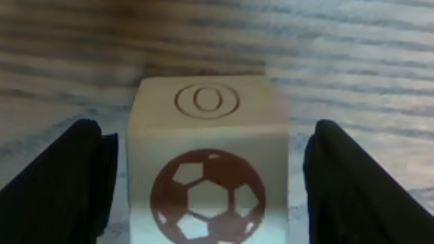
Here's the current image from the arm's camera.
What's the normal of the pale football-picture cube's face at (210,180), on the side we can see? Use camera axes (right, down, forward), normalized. x=0.05, y=0.36, z=-0.93
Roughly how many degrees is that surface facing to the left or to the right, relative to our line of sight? 3° to the right
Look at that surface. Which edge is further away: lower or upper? the lower edge
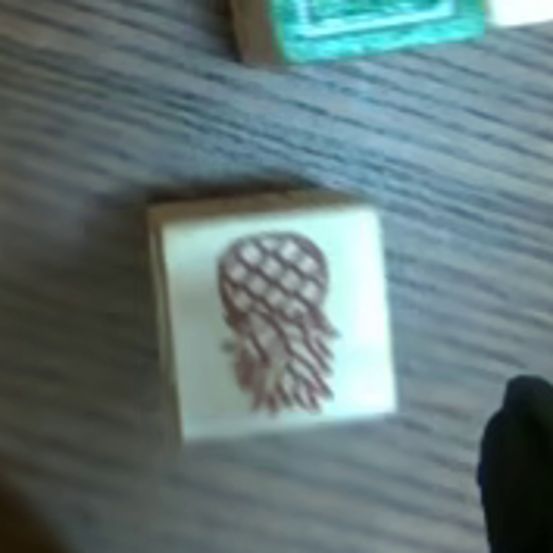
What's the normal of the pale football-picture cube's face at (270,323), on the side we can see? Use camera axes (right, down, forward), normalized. x=0.19, y=0.16, z=-0.97
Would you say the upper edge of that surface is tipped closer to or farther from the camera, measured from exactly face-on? closer to the camera
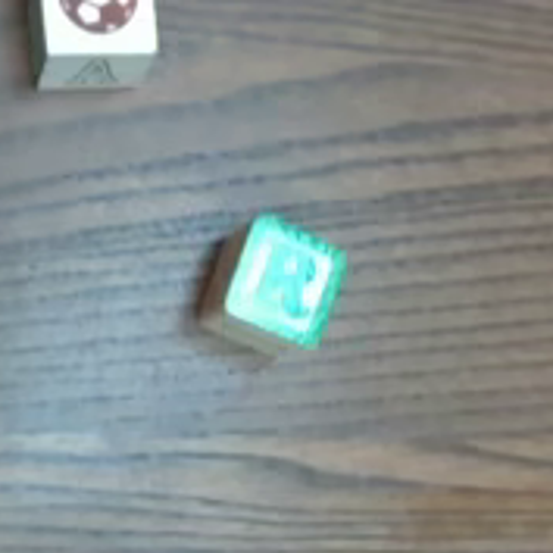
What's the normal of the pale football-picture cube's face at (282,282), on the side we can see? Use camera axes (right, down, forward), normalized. x=0.29, y=-0.16, z=-0.94
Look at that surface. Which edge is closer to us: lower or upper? the lower edge
